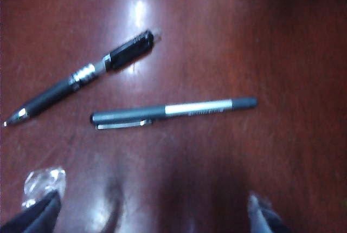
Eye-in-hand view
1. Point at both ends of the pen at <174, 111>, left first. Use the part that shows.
<90, 122> and <257, 100>
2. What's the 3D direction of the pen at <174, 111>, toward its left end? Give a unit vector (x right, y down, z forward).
(-0.99, 0.13, -0.10)
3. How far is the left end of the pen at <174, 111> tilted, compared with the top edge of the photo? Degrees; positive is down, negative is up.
7
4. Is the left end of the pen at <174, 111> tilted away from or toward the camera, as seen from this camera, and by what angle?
7 degrees toward the camera
